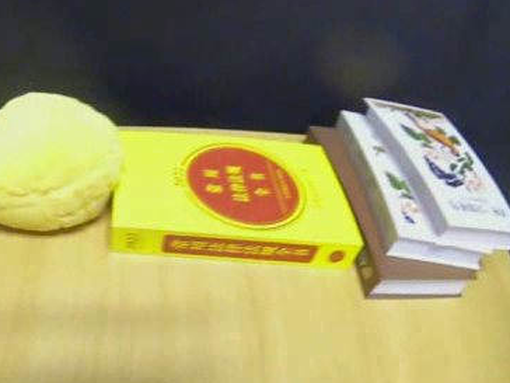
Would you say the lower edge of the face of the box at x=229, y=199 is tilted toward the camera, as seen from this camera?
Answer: yes
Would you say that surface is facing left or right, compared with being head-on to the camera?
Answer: right
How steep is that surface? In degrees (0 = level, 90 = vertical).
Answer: 1 degree
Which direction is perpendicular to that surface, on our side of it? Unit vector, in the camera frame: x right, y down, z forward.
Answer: x=0.21, y=-0.74, z=-0.64
